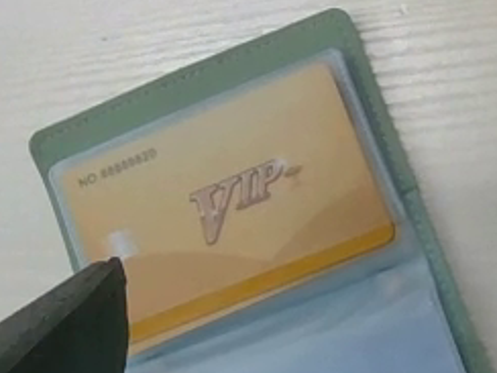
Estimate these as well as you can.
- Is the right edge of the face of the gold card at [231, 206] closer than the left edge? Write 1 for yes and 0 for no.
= 1
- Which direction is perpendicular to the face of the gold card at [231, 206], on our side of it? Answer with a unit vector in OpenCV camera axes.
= x=-0.24, y=-0.13, z=-0.96
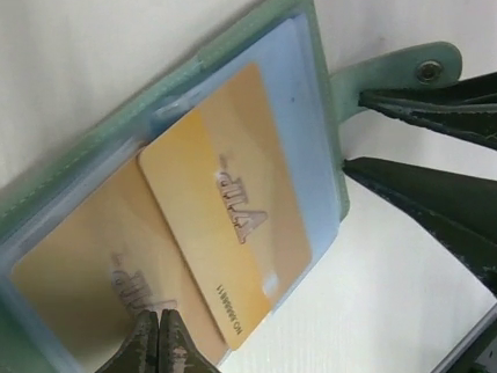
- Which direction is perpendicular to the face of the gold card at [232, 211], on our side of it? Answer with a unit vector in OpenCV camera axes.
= x=0.75, y=0.12, z=-0.65
